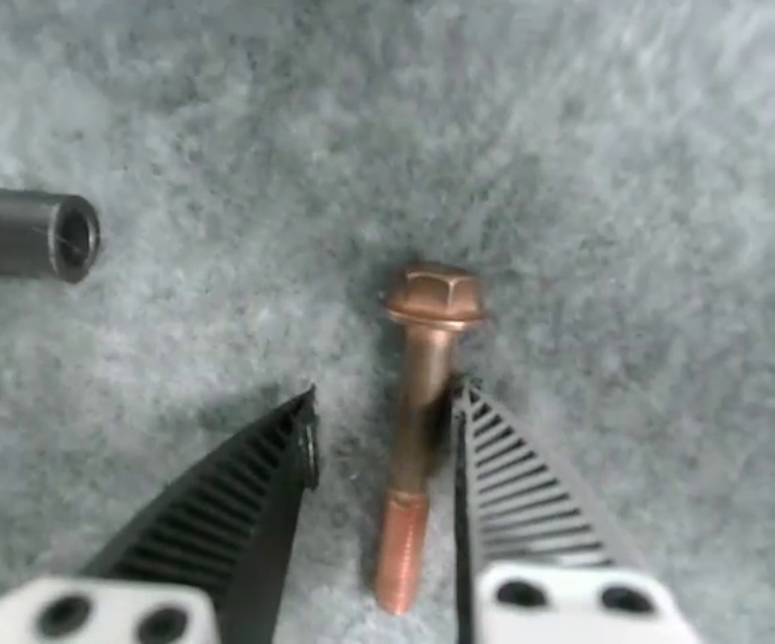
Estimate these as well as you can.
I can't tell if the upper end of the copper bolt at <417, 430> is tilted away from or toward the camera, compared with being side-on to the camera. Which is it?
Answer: Toward
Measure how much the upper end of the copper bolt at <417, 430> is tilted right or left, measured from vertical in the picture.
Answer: Right by 8°
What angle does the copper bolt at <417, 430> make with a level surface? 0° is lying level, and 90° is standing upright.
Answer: 4°
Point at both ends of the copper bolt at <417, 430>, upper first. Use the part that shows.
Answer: <439, 265> and <393, 613>
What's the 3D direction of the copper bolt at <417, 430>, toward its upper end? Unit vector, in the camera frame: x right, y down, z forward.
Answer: (0.11, -0.96, -0.25)
